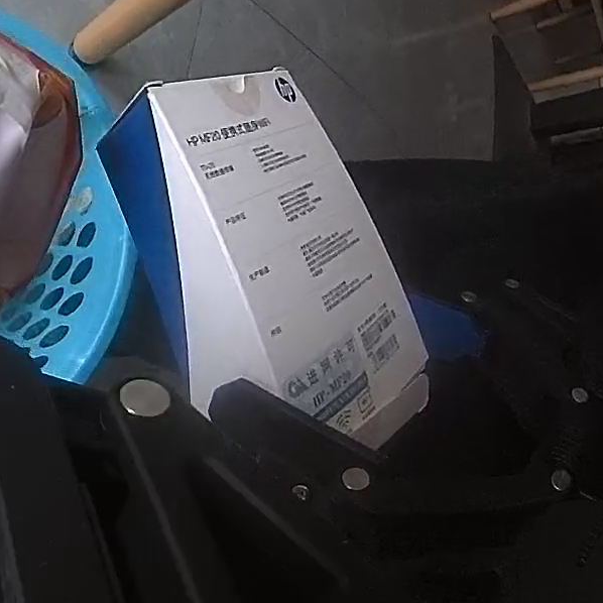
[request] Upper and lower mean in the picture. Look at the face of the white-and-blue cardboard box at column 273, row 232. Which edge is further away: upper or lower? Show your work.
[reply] Normal (right, down, forward): (0.72, -0.31, -0.62)
Result: upper
